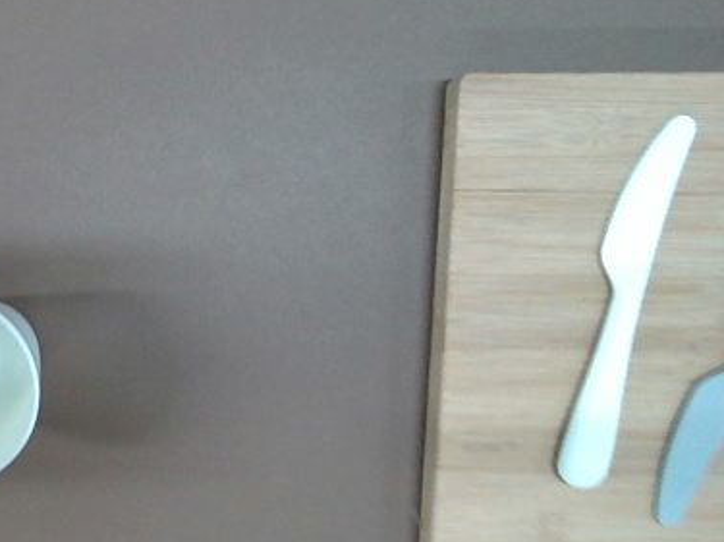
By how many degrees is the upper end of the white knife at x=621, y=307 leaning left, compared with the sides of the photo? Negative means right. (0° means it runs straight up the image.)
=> -13
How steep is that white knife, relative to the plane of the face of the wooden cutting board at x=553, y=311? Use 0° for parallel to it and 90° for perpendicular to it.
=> 2 degrees
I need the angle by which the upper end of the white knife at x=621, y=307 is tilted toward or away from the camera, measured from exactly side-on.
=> away from the camera by 1 degree
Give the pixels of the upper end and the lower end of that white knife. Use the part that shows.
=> x=667, y=115 and x=578, y=487
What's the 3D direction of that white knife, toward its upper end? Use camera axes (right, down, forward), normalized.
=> (0.18, -0.98, 0.01)
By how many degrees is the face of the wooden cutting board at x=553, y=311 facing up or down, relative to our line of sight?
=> down by 8 degrees
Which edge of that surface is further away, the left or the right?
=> the right edge
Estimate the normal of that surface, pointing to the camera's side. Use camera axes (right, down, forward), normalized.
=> (0.28, 0.07, -0.96)
